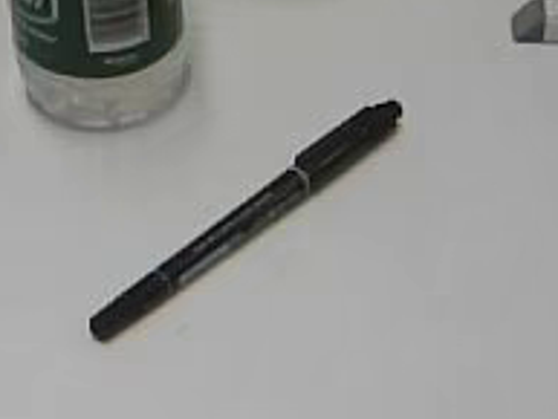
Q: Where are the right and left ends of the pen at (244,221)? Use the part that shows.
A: (400,105) and (92,335)
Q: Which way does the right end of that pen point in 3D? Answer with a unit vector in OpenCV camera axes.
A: (0.70, -0.52, 0.49)
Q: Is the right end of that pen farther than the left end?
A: Yes
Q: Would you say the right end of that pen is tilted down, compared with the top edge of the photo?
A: No
